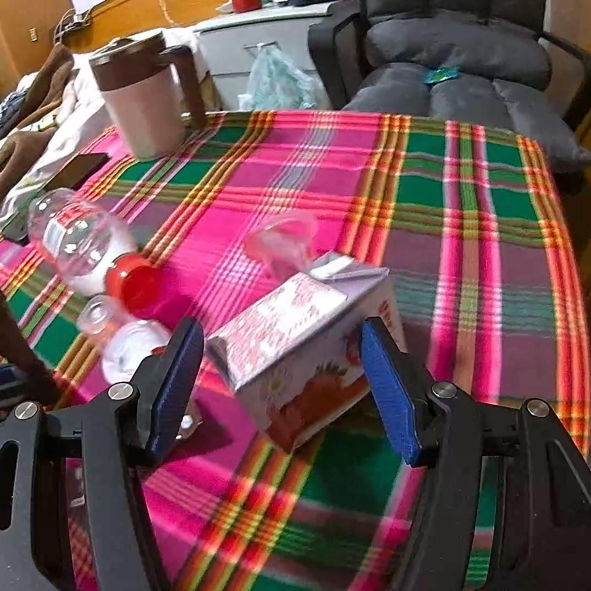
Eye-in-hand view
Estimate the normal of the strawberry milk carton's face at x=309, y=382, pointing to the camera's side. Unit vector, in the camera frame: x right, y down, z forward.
(0.48, 0.35, -0.80)
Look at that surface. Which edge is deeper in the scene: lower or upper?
the lower edge
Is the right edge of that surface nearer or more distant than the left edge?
more distant
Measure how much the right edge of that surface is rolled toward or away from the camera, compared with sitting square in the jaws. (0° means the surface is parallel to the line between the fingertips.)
26 deg away from the camera
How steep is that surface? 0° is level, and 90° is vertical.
68 deg
